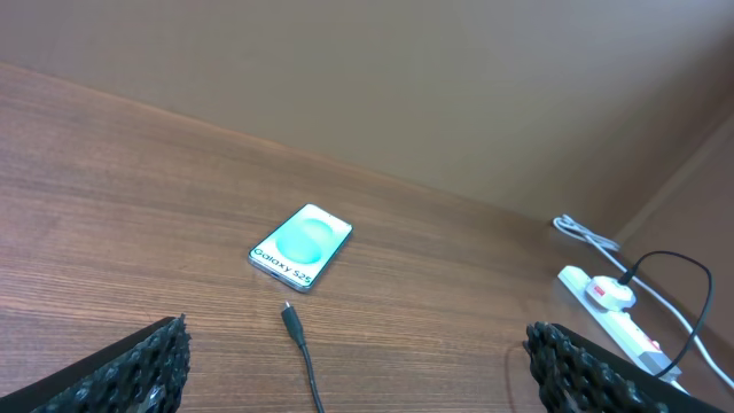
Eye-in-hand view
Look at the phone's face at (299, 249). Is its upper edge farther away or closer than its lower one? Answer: Farther away
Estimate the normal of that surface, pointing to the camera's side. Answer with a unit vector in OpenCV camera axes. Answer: (0.40, -0.79, -0.45)
